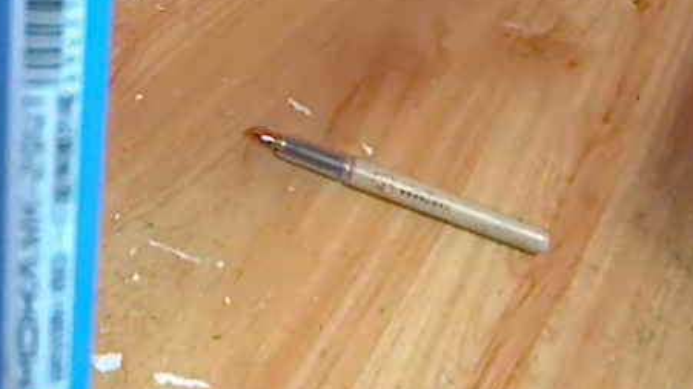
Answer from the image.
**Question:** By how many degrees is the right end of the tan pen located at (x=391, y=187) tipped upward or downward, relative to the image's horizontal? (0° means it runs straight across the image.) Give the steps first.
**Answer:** Ends: right (x=548, y=246); left (x=249, y=134)
Result: 21° down

